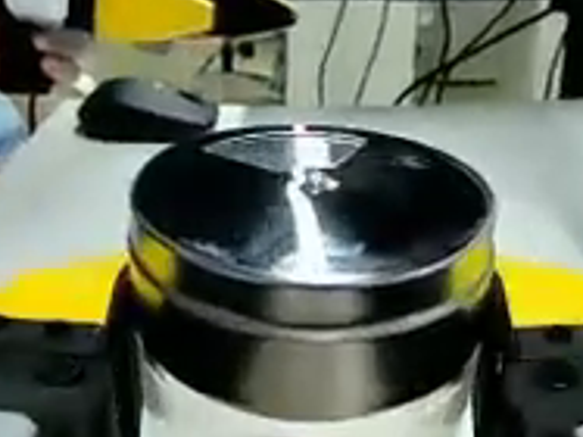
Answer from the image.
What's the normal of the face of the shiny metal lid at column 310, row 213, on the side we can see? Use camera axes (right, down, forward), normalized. [0.03, -0.84, -0.55]
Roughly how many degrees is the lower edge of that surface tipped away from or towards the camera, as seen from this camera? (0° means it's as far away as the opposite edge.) 57° towards the camera
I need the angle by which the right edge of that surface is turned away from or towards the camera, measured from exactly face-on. 4° away from the camera
